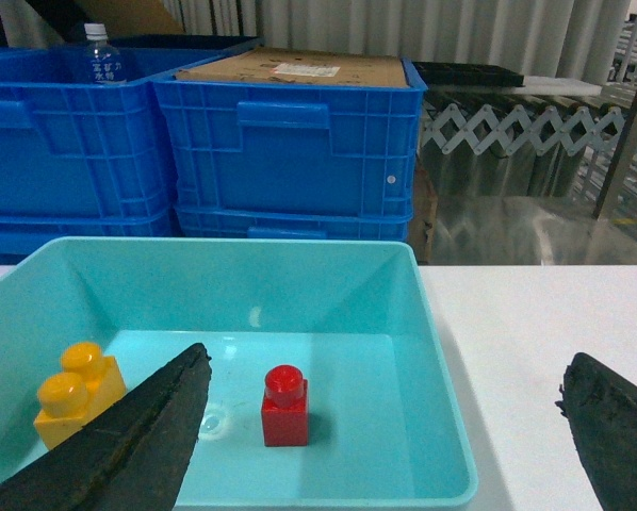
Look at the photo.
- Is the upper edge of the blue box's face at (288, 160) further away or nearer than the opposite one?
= Nearer.
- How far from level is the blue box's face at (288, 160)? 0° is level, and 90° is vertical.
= 89 deg.
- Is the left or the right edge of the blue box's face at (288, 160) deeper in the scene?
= The left edge.
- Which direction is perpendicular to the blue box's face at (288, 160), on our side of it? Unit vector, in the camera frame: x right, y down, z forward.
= (-0.10, 0.50, -0.86)
